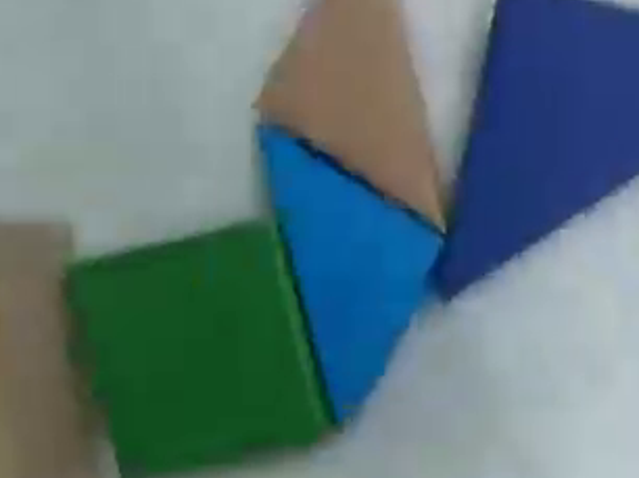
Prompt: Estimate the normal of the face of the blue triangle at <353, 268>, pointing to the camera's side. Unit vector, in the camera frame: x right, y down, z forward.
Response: x=-0.28, y=-0.05, z=-0.96

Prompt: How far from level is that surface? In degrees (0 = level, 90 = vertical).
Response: 2 deg

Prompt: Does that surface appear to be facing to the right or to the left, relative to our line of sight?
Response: To the left

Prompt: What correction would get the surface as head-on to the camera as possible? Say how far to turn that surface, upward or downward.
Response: Turn it 1 deg downward

